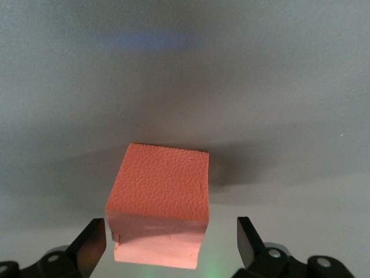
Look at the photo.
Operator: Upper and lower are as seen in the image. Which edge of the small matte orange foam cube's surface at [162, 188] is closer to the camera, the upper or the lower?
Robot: the lower edge
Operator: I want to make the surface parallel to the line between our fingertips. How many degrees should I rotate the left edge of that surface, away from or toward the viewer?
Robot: turn it away from the viewer by 6 degrees
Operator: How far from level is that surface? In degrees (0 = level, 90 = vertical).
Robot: 86 degrees
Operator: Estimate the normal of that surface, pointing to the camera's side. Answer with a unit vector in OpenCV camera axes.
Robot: [0.10, -0.75, -0.65]
